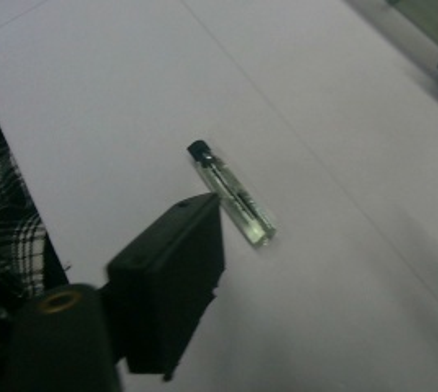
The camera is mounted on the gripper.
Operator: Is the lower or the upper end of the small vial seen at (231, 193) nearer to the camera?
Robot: the lower end
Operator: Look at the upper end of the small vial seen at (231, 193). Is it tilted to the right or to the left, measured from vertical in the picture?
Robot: to the left
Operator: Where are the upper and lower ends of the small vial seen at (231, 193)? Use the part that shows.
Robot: (193, 142) and (267, 242)
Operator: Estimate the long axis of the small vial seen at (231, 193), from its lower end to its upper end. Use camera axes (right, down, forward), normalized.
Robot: x=-0.52, y=-0.74, z=0.43
